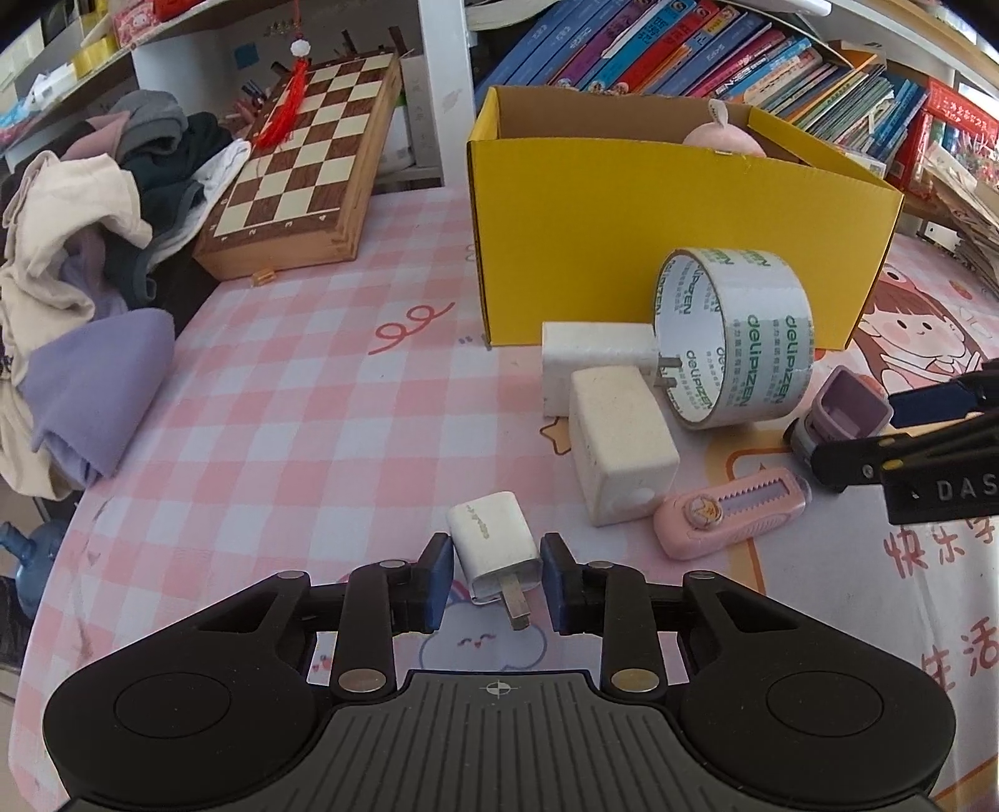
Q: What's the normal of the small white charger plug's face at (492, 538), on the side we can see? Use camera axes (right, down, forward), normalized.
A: (-0.09, -0.66, -0.75)
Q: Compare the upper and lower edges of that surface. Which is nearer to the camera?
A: lower
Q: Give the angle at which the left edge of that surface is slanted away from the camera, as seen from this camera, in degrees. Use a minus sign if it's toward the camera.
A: 6
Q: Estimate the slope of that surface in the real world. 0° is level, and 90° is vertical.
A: 2°
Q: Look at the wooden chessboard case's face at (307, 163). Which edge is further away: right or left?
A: left
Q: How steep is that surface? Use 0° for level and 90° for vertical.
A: 25°
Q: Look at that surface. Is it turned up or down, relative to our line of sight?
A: up
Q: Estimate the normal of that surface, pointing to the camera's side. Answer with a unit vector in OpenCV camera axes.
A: (-0.08, -0.31, -0.95)
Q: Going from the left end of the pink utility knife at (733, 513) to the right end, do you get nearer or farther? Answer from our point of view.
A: farther
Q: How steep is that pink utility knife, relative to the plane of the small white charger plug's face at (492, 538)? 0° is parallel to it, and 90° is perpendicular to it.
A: 3°
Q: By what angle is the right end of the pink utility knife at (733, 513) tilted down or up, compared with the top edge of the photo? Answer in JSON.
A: {"direction": "up", "degrees": 20}
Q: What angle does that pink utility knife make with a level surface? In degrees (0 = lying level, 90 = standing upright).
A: 1°
